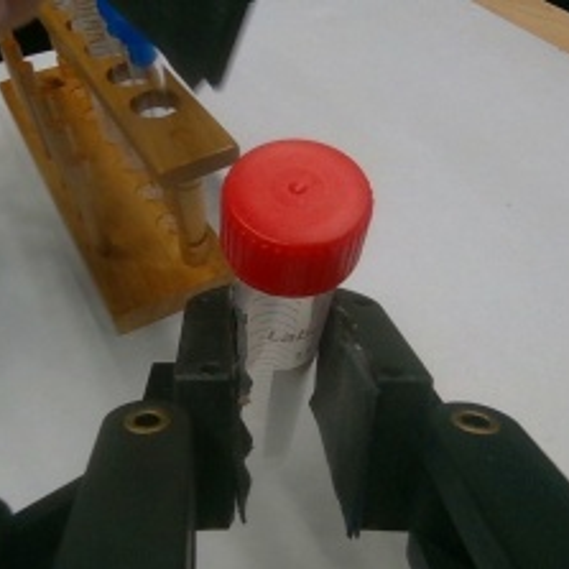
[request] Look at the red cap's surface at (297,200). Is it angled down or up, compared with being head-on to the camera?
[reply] up
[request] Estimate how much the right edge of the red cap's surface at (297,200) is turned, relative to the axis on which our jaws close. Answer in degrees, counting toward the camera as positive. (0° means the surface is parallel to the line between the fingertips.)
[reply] -1
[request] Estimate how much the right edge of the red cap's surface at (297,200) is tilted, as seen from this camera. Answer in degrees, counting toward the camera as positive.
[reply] -10
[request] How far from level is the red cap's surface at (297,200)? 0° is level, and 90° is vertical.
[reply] 11 degrees
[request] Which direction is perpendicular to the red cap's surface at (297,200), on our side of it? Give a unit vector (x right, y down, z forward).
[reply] x=0.12, y=-0.51, z=-0.85
